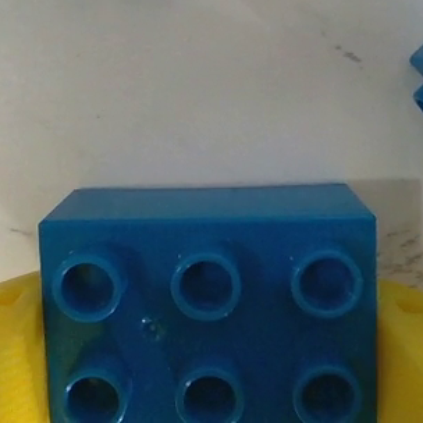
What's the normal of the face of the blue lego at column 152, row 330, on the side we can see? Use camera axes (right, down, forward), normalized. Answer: [-0.05, 0.22, -0.97]
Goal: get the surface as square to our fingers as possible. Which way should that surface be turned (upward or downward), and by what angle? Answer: Turn it downward by 24°.
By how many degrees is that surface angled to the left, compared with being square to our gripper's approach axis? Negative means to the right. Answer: 3
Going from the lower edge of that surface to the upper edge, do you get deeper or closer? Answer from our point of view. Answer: Closer.
